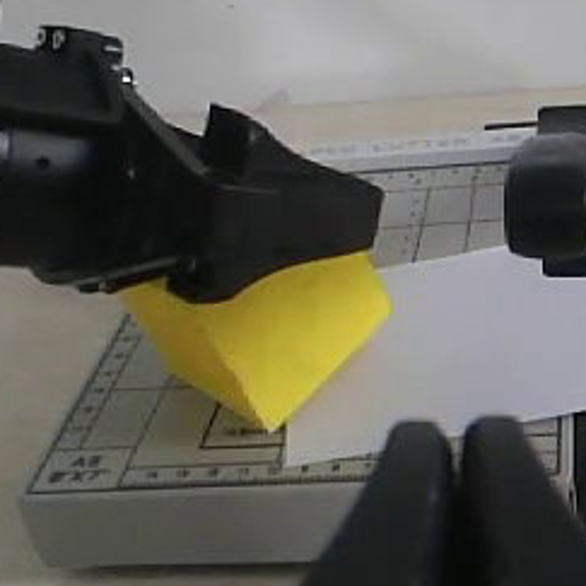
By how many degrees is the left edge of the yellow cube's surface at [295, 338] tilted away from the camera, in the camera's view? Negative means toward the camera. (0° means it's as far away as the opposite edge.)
-34

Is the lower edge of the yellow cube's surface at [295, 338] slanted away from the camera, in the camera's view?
yes

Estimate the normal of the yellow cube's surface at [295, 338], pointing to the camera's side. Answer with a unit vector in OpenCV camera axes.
x=0.50, y=0.40, z=-0.76

